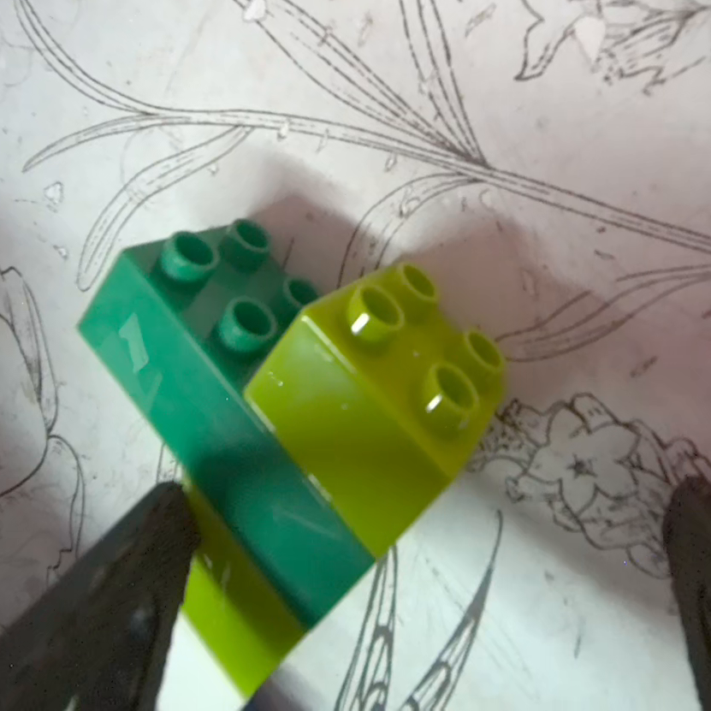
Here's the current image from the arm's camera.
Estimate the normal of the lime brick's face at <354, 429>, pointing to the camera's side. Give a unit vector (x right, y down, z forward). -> [-0.38, 0.34, -0.86]
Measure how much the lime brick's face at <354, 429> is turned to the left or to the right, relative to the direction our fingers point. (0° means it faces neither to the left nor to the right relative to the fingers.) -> 16° left.
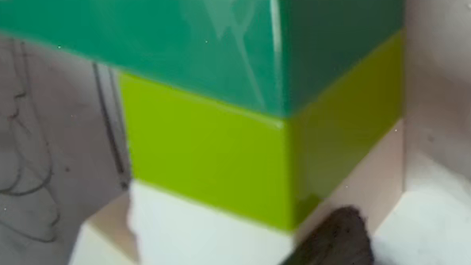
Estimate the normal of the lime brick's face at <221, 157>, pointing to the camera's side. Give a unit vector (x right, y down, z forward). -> [-0.67, 0.49, -0.56]
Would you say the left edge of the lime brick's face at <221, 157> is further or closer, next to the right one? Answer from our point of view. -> Further.
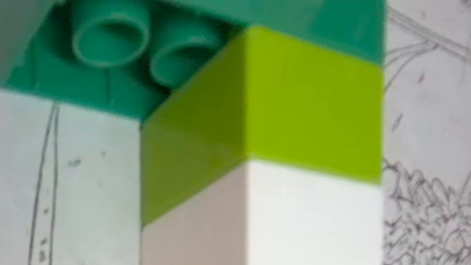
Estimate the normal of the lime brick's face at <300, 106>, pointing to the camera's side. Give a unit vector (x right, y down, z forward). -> [0.61, -0.35, -0.71]
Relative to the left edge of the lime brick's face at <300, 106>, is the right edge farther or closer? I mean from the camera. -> Farther.
